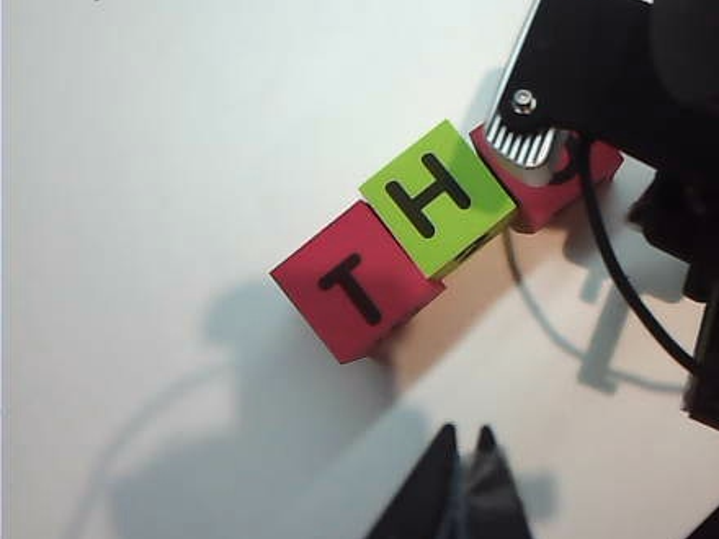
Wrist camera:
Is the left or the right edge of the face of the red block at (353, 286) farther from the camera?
the left edge
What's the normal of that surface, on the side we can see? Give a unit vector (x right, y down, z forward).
(-0.24, -0.03, -0.97)
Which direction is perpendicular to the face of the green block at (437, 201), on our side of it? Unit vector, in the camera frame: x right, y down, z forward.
(-0.24, -0.04, -0.97)
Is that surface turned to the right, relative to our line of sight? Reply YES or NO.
NO
